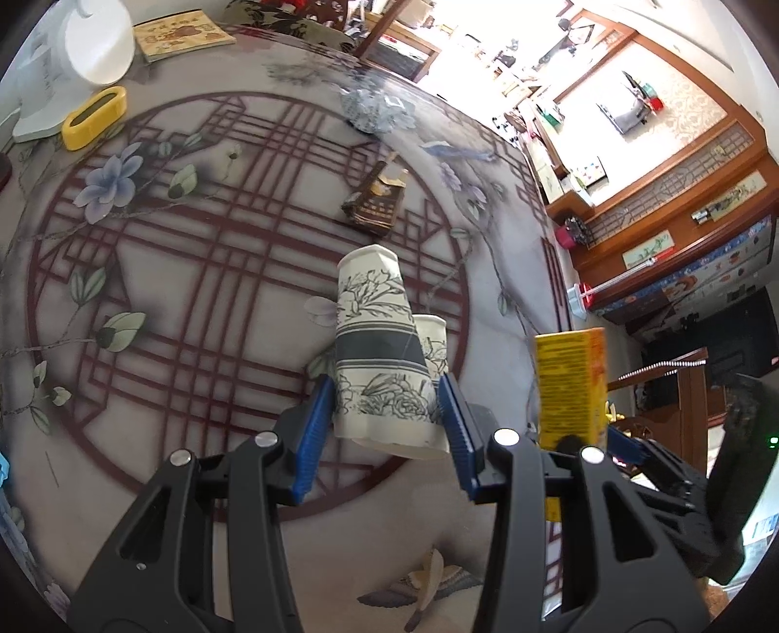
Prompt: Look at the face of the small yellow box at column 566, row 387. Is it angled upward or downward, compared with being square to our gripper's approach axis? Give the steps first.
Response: Normal (right, down, forward): (-0.63, -0.05, -0.77)
Fingers: (-0.02, -0.30, 0.95)
Result: up

